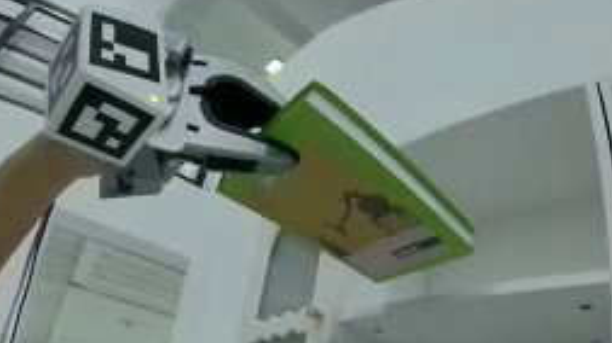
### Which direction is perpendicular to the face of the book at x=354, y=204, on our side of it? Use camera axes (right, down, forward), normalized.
[-0.17, 0.69, -0.71]

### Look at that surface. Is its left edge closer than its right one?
No

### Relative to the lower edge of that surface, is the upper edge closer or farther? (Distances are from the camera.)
Closer

